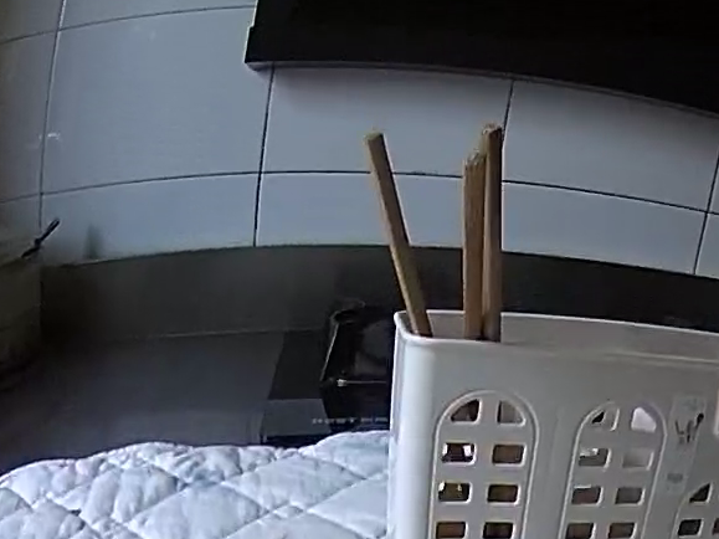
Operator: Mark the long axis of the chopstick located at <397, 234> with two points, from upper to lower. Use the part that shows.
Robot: <372, 131> and <424, 338>
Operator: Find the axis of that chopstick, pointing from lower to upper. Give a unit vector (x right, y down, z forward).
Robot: x=-0.27, y=-0.84, z=-0.47
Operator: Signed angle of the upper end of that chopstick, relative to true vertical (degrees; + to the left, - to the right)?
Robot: 19
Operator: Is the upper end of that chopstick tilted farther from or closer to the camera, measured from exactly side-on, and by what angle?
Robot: 27 degrees closer
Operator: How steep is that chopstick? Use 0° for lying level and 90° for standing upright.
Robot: 61 degrees
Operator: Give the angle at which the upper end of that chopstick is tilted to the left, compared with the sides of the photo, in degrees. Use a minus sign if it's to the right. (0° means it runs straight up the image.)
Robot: 14
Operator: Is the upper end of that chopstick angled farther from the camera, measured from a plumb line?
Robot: No
